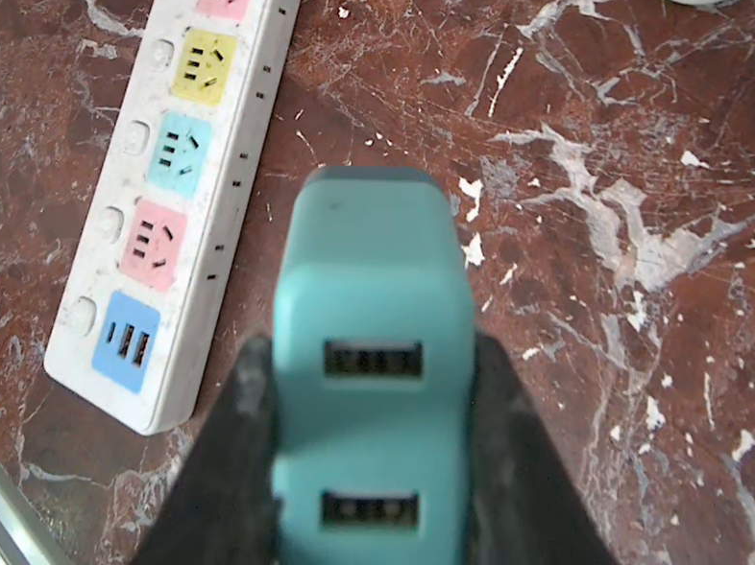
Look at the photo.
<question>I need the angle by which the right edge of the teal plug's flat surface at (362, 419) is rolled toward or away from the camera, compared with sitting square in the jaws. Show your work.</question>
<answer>Normal (right, down, forward): x=0.02, y=0.37, z=-0.93
Line between the fingertips: x=1.00, y=-0.01, z=0.03
Result: 1° toward.</answer>
